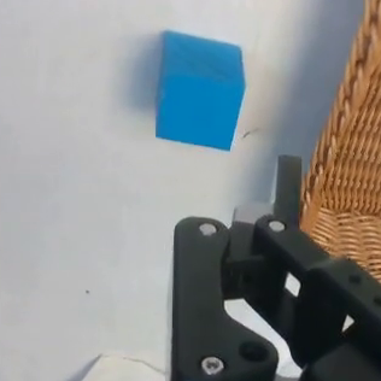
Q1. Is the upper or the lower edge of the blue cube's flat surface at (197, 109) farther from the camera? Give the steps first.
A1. Normal (right, down, forward): (0.00, 0.64, -0.77)
Result: Lower.

